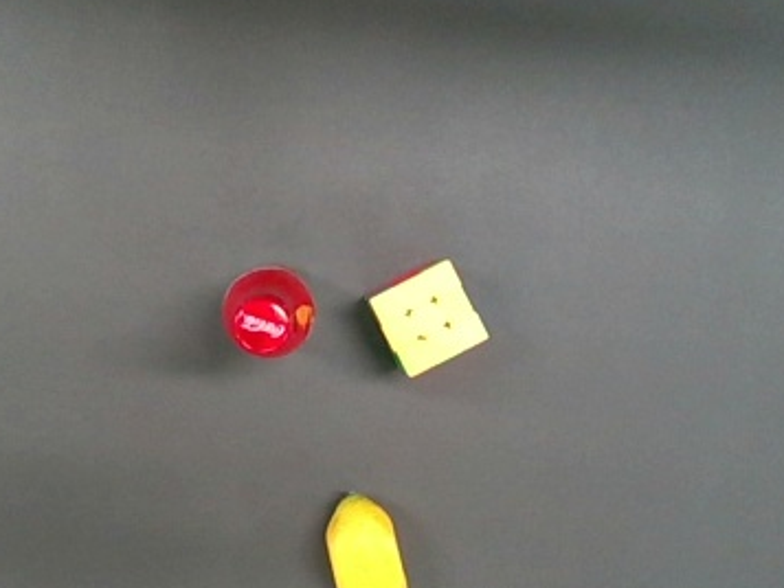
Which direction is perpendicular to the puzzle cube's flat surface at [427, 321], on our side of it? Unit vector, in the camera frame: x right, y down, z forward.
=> (0.11, 0.03, -0.99)
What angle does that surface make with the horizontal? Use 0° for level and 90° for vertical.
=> 1 degree
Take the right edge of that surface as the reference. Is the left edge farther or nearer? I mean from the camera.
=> nearer
